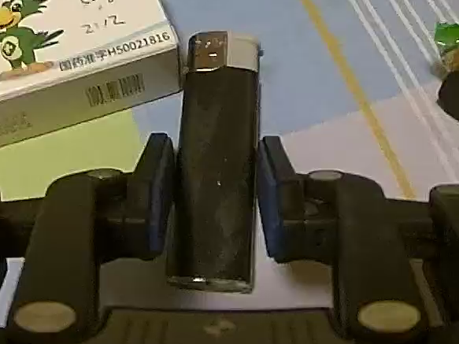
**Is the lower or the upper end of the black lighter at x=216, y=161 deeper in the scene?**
Upper

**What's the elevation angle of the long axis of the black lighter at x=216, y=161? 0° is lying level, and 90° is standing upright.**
4°

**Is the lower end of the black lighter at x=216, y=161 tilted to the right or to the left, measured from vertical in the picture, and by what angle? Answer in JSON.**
{"direction": "left", "degrees": 3}

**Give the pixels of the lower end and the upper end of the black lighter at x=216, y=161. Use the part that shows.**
x=209, y=290 and x=223, y=31

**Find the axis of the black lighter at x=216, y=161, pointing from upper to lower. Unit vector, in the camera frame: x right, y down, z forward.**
[-0.03, 0.91, -0.41]

